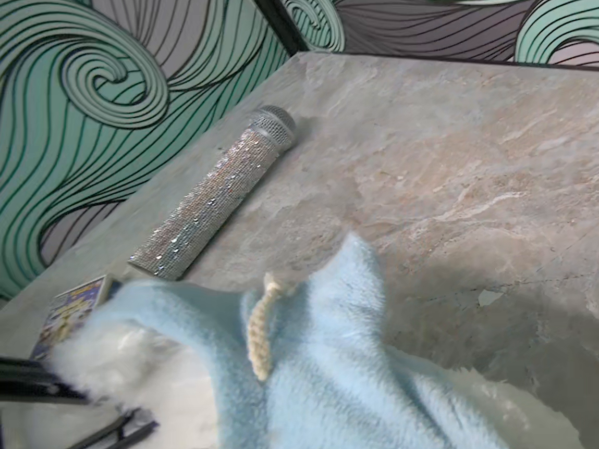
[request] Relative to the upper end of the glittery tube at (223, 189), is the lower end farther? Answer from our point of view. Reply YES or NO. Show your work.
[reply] Ends: lower (150, 274); upper (288, 114)
Axis, upper to lower (right, down, forward): x=-0.53, y=0.79, z=-0.30
Result: NO
